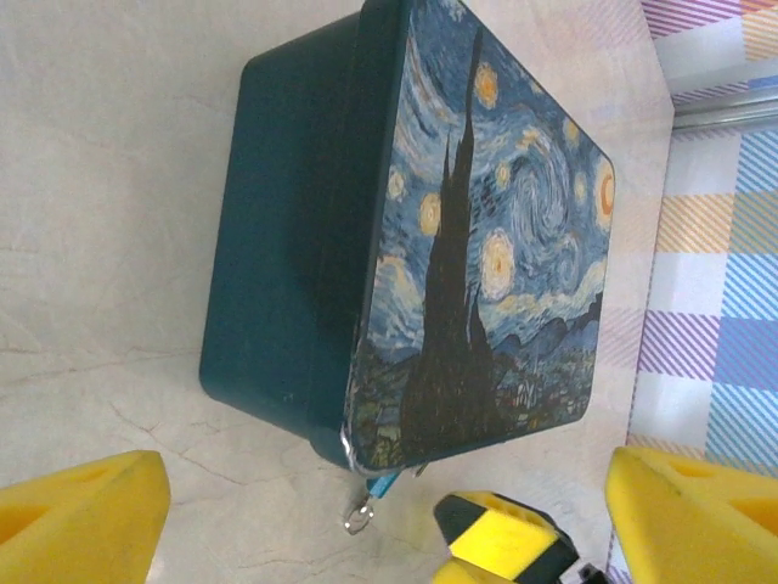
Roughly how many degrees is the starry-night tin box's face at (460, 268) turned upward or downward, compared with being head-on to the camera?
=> 5 degrees downward
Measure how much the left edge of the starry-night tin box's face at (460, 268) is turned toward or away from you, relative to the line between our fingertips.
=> 48 degrees toward me
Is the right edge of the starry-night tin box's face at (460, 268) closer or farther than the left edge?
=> Farther
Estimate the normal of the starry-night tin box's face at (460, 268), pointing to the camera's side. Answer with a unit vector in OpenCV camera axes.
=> x=0.76, y=0.08, z=-0.65
